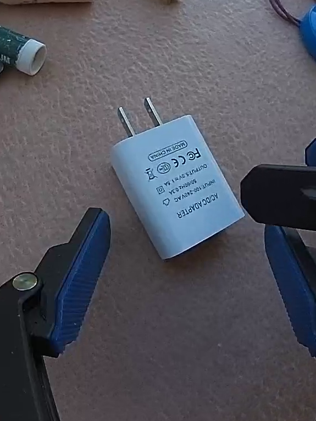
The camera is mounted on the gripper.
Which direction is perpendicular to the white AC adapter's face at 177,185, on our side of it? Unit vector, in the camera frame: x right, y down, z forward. x=0.20, y=-0.10, z=-0.97
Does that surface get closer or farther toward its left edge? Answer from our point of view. closer
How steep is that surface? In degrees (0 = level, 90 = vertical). 4 degrees
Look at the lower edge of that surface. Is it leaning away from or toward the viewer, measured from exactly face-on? toward the viewer
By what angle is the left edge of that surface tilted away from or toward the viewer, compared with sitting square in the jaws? 16 degrees toward the viewer
